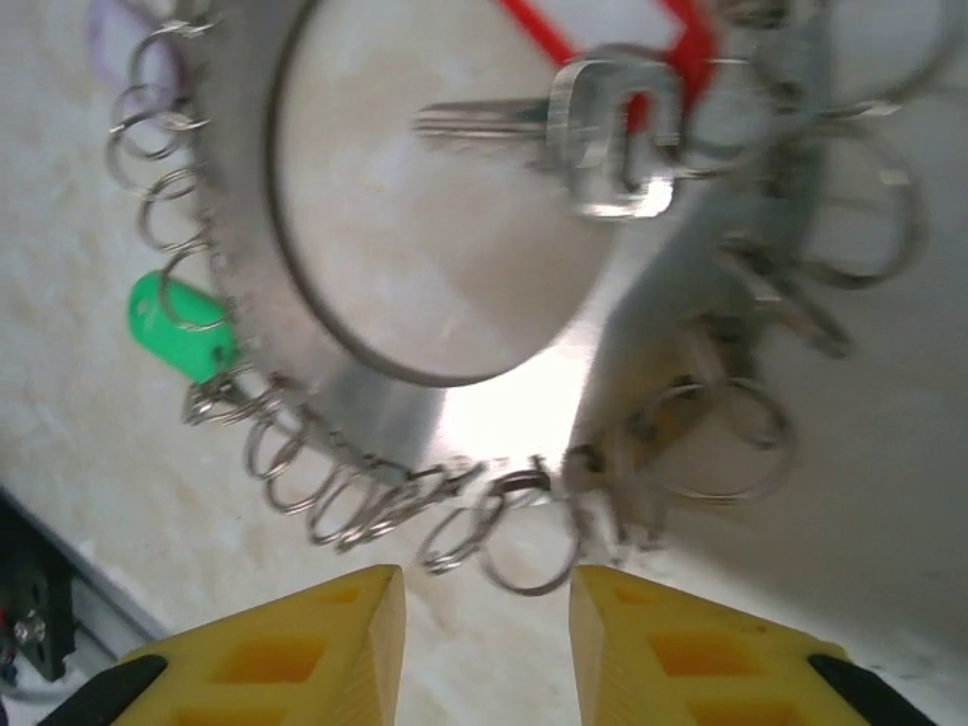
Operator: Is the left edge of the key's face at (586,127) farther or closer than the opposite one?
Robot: Farther.
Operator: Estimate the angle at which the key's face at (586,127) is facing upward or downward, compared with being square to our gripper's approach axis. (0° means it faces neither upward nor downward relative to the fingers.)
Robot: 12 degrees up.
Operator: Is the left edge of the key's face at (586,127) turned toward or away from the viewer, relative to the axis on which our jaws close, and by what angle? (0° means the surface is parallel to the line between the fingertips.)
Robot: 32 degrees away.
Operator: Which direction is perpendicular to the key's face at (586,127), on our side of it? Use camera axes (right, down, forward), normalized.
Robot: (-0.53, 0.20, -0.82)
